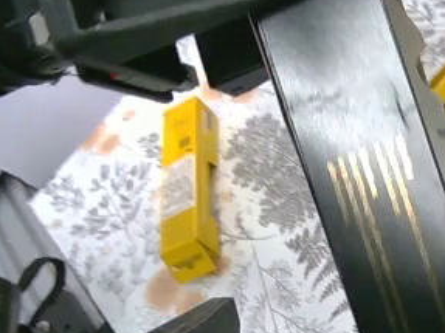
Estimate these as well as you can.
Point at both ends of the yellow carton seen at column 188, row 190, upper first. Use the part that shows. column 190, row 97 and column 187, row 282
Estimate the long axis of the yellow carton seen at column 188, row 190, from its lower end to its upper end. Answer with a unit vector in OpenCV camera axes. [-0.01, -0.77, 0.64]
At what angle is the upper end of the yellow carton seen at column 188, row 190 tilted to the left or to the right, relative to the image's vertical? to the right by 1 deg
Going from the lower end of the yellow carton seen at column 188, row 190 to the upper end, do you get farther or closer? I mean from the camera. farther
